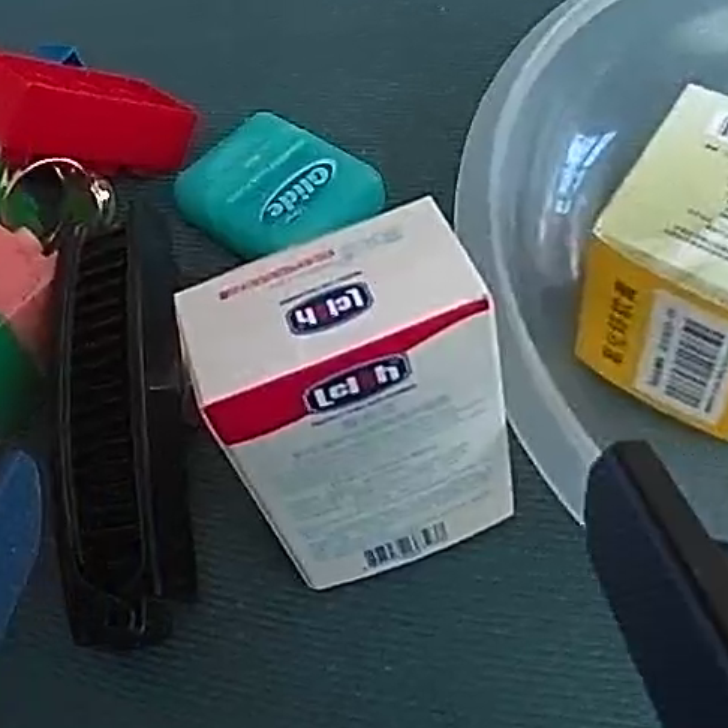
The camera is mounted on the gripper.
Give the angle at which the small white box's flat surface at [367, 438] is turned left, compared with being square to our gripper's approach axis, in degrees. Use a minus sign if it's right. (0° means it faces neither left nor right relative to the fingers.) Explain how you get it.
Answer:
Normal (right, down, forward): (0.32, 0.72, -0.62)
Fingers: (-0.06, -0.41, 0.91)
Result: -18
